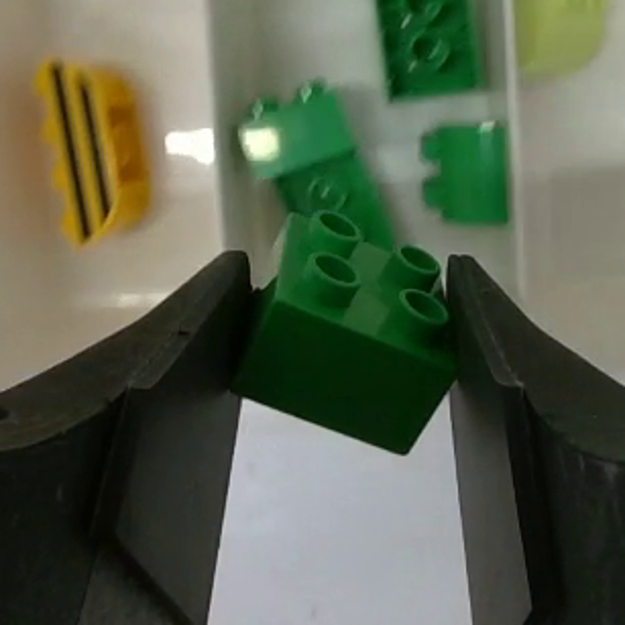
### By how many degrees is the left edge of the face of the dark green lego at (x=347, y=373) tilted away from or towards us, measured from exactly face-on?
away by 7 degrees

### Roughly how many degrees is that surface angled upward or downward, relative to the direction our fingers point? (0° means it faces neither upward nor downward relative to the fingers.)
up by 27 degrees

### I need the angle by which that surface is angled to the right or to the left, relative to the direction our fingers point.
left by 4 degrees

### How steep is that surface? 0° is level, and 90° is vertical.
21 degrees

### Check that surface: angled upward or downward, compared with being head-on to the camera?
down

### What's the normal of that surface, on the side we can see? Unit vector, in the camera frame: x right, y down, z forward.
[-0.14, 0.54, -0.83]

